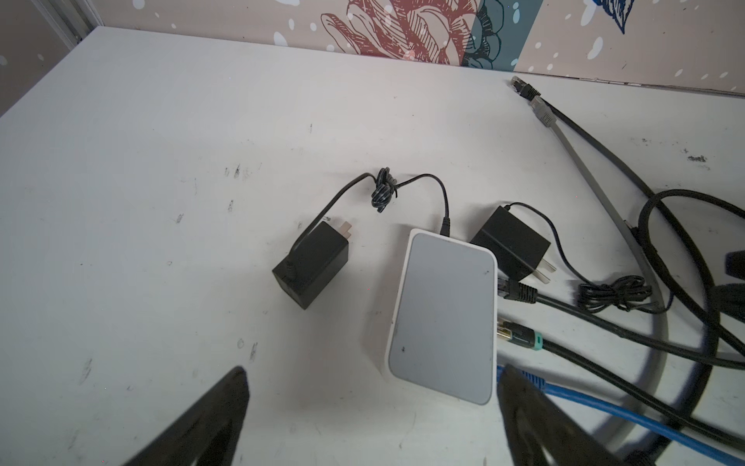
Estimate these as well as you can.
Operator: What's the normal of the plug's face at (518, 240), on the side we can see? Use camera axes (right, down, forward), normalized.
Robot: [0.08, -0.47, -0.88]
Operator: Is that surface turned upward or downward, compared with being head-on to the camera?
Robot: up
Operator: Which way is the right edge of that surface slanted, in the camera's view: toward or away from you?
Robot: away
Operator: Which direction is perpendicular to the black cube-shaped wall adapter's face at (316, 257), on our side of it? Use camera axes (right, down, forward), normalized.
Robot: [0.16, -0.49, -0.85]
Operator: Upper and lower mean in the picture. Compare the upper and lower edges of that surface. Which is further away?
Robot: upper
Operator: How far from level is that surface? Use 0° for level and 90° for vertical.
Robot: 3°
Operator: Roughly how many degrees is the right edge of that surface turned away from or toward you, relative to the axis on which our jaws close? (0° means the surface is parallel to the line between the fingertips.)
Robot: away by 8°
